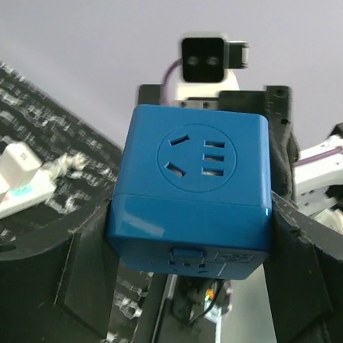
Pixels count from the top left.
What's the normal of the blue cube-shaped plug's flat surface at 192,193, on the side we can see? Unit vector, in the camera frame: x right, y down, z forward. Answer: [-0.04, -0.41, -0.91]
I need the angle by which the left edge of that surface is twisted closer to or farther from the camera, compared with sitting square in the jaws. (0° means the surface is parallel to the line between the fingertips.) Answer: closer by 1°
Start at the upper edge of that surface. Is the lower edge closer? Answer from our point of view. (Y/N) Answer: Y
